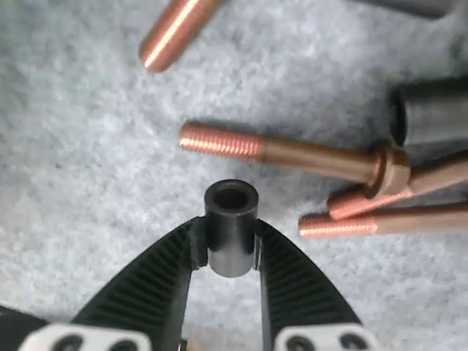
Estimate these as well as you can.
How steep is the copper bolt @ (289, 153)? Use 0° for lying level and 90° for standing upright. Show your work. Ends: right (409, 176); left (180, 133)
Axis, left to right (right, down, forward): x=0.98, y=0.19, z=-0.02
Up: x=-0.08, y=0.64, z=-0.76
Result: 3°
